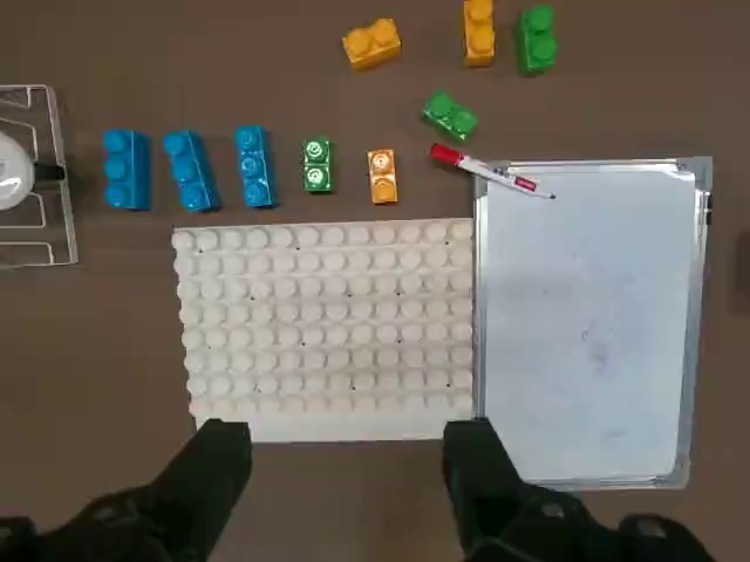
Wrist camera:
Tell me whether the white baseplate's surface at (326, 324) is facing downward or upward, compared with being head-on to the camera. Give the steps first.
Normal (right, down, forward): x=-0.04, y=0.14, z=-0.99
Result: down
